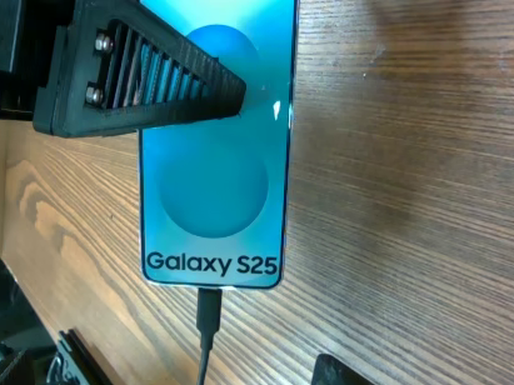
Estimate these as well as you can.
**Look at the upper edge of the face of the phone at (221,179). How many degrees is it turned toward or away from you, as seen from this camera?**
toward by 7°

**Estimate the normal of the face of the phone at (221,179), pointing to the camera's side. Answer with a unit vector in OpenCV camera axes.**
x=-0.02, y=0.15, z=-0.99

